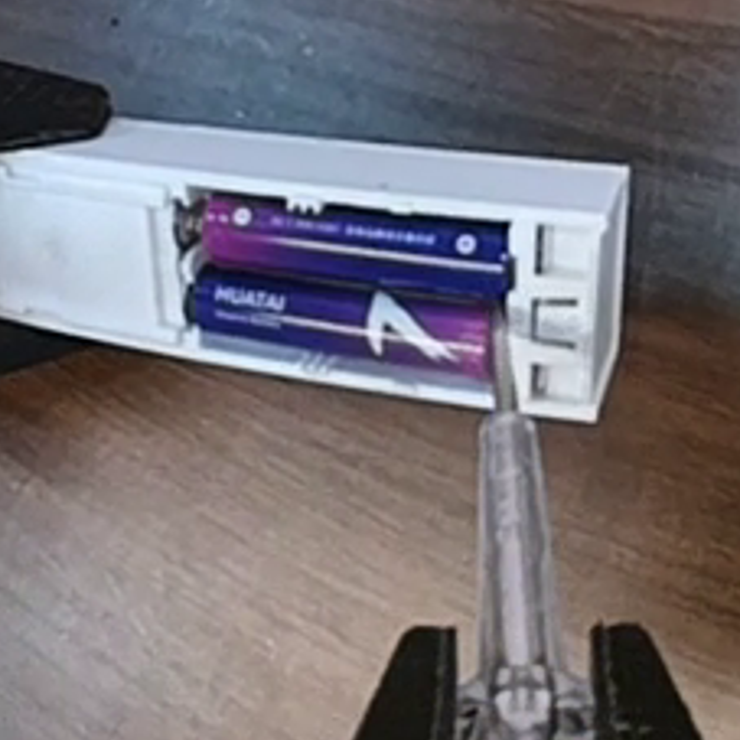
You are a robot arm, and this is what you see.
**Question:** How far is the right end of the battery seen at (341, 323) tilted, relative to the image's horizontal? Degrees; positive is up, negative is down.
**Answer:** -9

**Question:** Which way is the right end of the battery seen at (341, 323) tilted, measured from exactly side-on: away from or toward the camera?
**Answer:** Toward the camera

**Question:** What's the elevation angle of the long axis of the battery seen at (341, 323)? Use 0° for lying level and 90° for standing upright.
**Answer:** 5°

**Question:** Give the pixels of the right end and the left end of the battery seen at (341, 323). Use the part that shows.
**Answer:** (495, 345) and (187, 297)

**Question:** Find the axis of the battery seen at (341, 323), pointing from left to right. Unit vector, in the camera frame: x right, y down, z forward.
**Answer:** (0.95, 0.15, -0.29)

